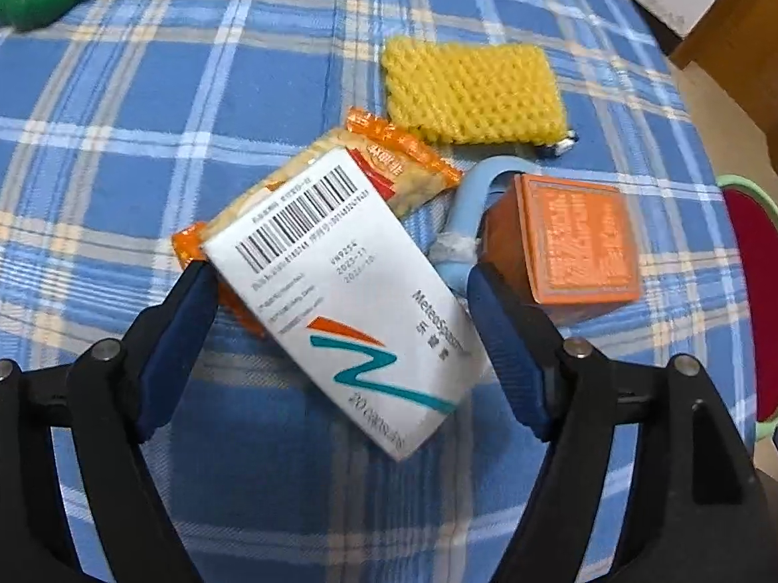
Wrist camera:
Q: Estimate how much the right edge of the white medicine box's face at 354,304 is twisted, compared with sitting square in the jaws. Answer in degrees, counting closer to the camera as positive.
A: -16
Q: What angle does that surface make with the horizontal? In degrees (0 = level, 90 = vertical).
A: 18 deg
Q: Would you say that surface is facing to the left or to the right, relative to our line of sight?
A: to the right
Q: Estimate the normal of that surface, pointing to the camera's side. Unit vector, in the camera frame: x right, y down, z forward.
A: (0.38, 0.07, -0.92)
